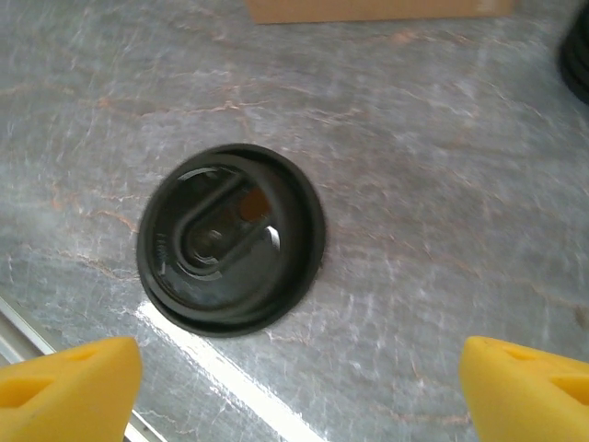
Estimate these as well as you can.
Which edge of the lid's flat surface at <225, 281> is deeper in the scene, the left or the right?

Left.

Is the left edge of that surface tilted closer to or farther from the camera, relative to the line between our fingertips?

Farther.

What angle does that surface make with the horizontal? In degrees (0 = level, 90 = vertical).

5°.

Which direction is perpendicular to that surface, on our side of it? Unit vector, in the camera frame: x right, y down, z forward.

x=-0.24, y=-0.11, z=-0.96

